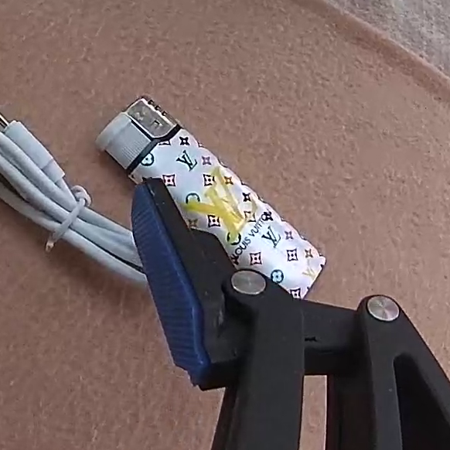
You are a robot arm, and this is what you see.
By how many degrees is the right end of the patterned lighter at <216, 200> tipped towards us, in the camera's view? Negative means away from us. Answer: -6
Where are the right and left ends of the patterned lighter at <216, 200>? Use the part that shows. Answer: <314, 284> and <115, 114>
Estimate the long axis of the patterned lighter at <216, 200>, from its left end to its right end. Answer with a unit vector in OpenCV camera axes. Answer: [0.75, 0.64, 0.14]
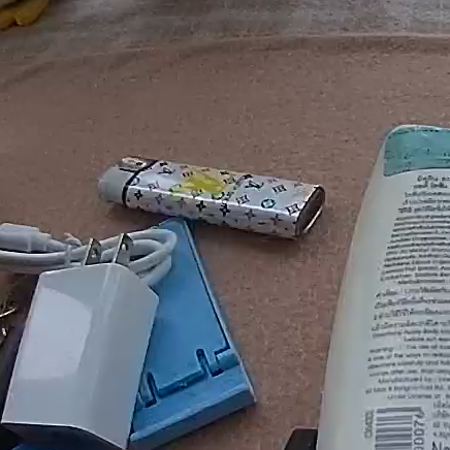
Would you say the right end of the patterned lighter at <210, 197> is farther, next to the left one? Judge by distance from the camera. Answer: no
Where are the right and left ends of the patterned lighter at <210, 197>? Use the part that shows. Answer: <322, 218> and <99, 176>
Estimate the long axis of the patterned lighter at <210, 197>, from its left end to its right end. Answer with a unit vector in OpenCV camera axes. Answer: [0.86, 0.18, -0.49]
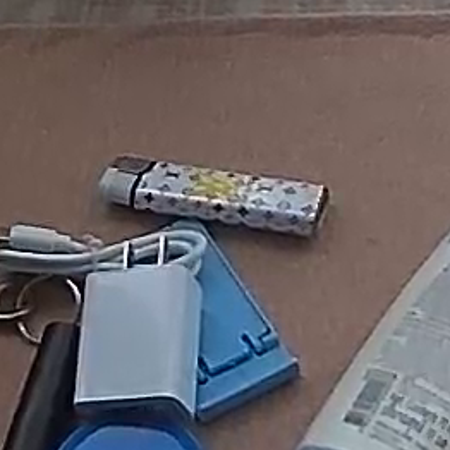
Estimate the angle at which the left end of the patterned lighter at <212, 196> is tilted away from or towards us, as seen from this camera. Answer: away by 16°
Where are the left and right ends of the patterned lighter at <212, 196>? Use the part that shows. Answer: <99, 177> and <325, 214>
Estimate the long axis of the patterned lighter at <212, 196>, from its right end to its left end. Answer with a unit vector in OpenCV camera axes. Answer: [-0.95, -0.16, 0.26]
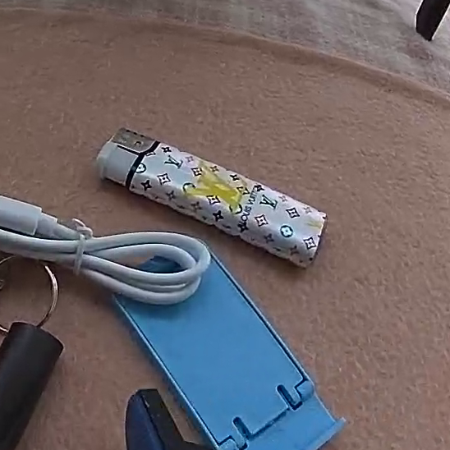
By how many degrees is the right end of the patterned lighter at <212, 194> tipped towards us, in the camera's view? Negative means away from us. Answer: 7
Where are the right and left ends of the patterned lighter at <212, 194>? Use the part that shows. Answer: <319, 246> and <102, 146>
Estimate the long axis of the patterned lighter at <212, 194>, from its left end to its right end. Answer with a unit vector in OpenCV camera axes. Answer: [0.91, 0.42, -0.08]
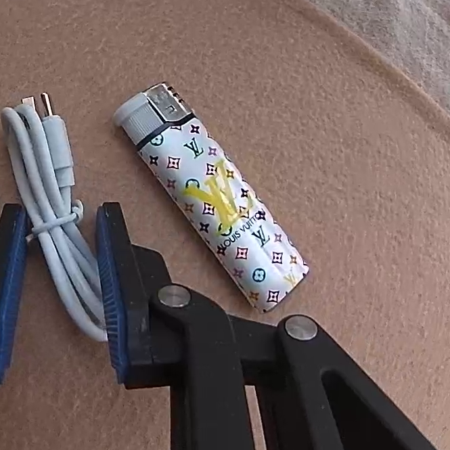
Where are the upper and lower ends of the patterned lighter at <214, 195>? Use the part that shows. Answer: <137, 92> and <285, 299>
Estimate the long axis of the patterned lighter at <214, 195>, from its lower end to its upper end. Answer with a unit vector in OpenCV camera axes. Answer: [-0.58, -0.81, -0.09]
